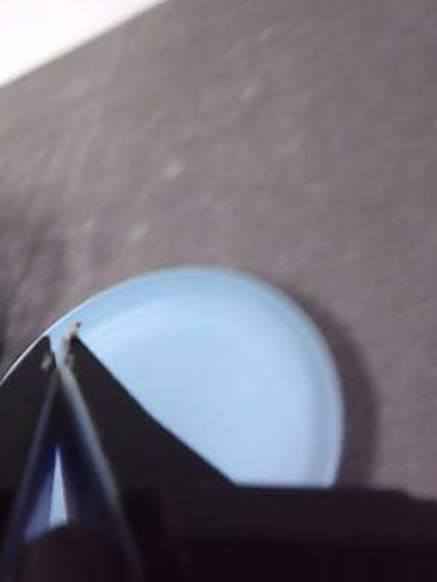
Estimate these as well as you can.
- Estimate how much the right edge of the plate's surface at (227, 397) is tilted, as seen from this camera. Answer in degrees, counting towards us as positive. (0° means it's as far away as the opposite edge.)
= 28
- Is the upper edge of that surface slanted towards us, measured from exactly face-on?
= no
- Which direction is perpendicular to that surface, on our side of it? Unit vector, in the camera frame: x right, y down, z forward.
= x=-0.43, y=-0.58, z=-0.69
